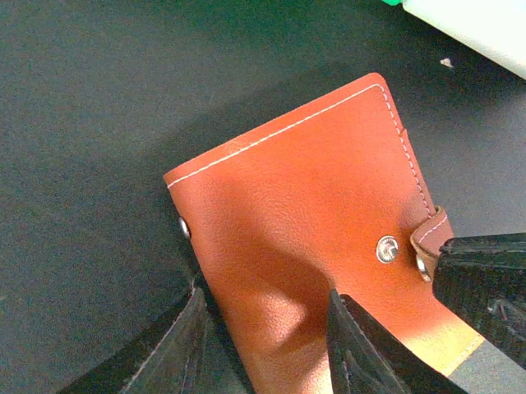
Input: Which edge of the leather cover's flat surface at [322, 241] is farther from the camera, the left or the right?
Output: Right.
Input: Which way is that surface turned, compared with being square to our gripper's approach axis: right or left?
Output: Right.
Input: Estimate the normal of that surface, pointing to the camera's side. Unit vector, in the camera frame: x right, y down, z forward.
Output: [0.27, -0.01, -0.96]
